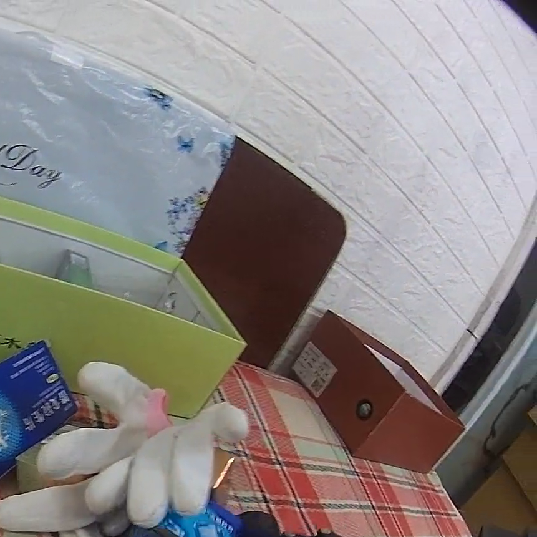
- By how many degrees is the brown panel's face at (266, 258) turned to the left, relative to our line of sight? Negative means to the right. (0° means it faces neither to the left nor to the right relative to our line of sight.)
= -34
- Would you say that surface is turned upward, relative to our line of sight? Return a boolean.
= false
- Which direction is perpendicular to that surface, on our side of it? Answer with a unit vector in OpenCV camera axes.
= [0.52, 0.40, -0.76]
